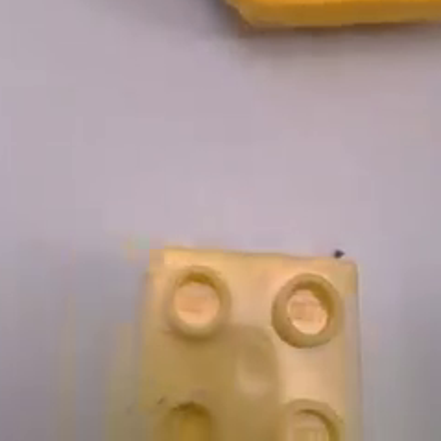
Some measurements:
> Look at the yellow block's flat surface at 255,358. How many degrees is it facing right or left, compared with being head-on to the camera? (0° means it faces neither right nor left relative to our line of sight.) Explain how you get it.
Normal (right, down, forward): (0.07, -0.25, -0.97)
Result: 7 degrees right
